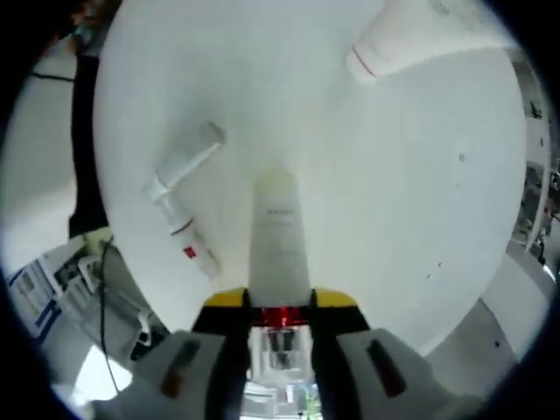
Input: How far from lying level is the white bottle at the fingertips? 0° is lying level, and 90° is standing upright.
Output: 62°
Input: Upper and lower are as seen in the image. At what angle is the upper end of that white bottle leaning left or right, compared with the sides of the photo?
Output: 2° left
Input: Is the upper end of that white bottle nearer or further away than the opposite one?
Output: Further away
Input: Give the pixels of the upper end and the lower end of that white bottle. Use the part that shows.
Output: 275,169 and 280,306
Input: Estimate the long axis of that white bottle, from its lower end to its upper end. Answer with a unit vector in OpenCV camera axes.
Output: [-0.04, -0.76, 0.65]
